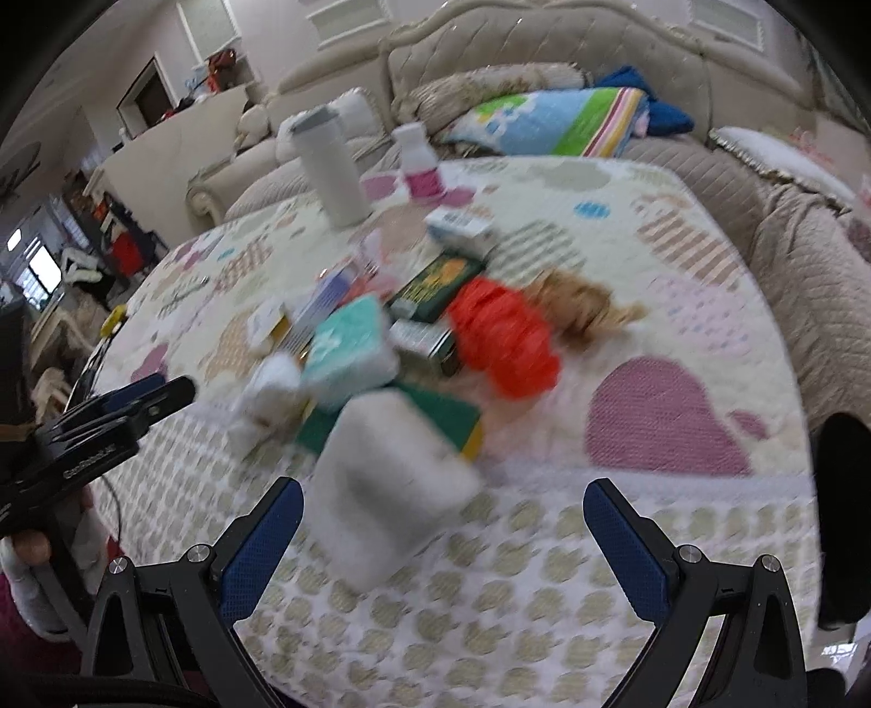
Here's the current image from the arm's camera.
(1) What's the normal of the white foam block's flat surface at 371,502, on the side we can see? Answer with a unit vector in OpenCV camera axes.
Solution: (-0.52, -0.05, -0.85)
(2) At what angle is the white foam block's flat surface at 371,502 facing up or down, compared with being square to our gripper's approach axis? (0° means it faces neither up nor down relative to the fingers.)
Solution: 13 degrees up.
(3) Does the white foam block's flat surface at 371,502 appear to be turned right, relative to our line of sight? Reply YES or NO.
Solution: NO
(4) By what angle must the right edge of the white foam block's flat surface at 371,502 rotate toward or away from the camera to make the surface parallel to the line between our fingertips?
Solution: Turn it 31 degrees away from the camera.
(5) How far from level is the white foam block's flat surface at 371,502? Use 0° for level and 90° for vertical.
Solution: 38 degrees.
